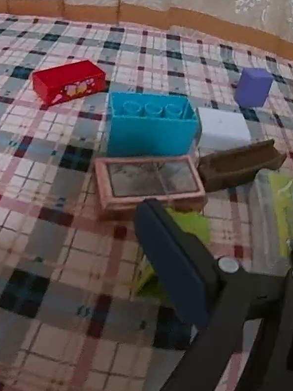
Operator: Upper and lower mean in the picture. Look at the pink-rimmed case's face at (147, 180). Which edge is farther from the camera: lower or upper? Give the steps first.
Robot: Normal (right, down, forward): (0.27, -0.58, -0.77)
Result: Upper
